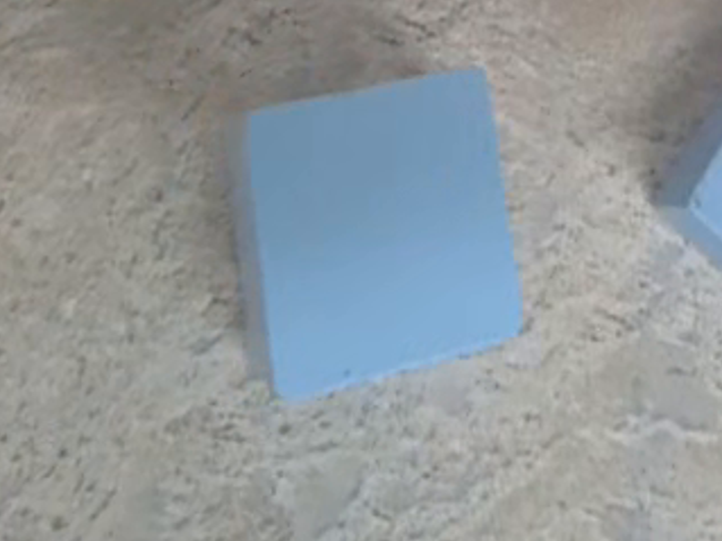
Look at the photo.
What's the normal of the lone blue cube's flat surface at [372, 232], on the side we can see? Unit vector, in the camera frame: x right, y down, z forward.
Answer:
(0.16, 0.05, -0.99)
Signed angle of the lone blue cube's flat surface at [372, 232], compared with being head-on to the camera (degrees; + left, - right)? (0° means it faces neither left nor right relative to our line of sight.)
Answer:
-9
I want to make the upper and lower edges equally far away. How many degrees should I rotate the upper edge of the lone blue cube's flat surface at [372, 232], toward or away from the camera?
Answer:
Turn it 2 degrees away from the camera
